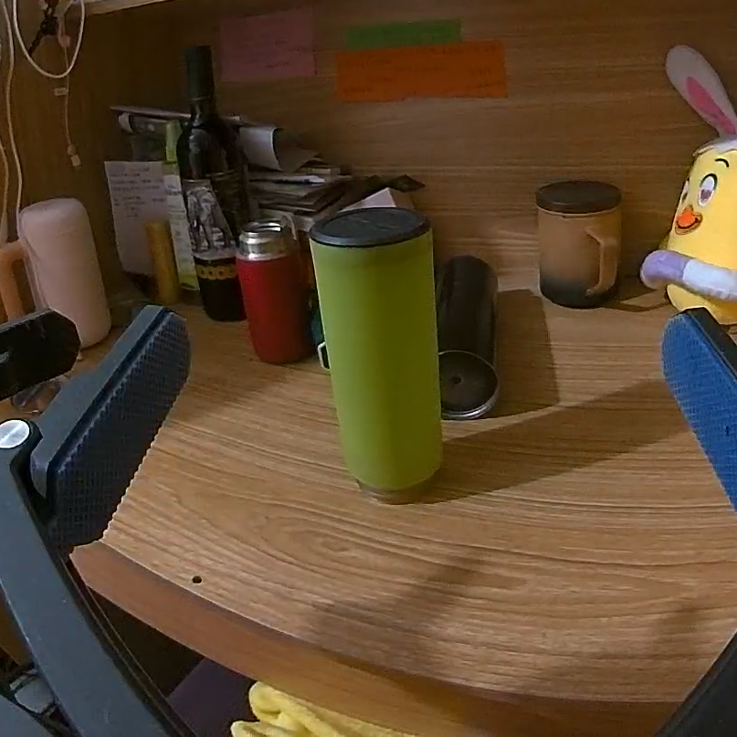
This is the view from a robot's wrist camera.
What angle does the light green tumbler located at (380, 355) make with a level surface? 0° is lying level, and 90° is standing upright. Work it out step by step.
Ends: upper (366, 208); lower (396, 501)
Axis, lower to upper (right, down, forward): [-0.09, -0.84, -0.53]
Up: [-0.10, -0.85, -0.52]
Result: 89°

